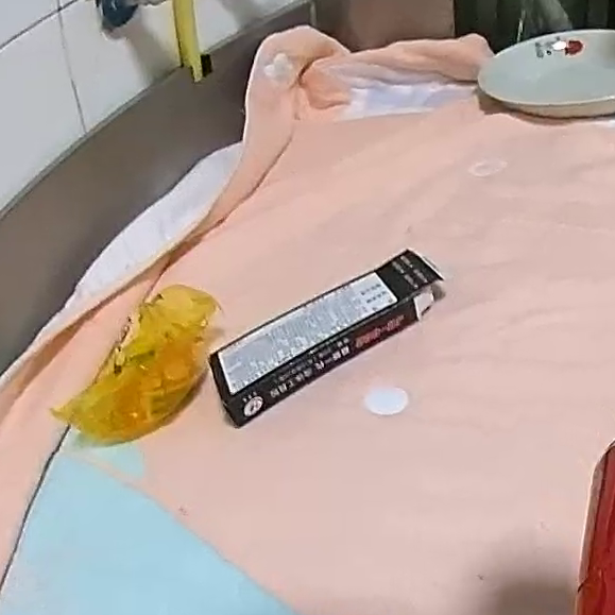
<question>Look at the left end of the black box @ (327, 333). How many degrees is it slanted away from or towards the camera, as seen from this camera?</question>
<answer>8 degrees towards the camera.</answer>
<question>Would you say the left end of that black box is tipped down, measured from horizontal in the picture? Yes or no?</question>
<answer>Yes.</answer>
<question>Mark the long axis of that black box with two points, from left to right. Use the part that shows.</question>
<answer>(219, 402) and (439, 272)</answer>
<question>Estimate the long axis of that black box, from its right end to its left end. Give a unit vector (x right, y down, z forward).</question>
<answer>(-0.89, 0.45, -0.12)</answer>
